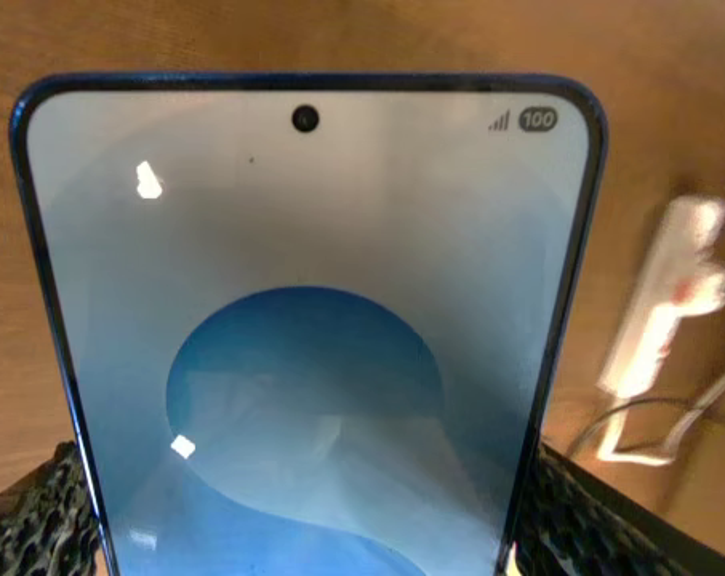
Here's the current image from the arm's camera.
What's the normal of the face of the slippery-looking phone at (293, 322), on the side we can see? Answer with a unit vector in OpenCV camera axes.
[0.07, 0.41, -0.91]
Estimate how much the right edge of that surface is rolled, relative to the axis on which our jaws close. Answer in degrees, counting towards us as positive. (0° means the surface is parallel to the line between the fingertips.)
1
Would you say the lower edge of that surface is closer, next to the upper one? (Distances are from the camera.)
no
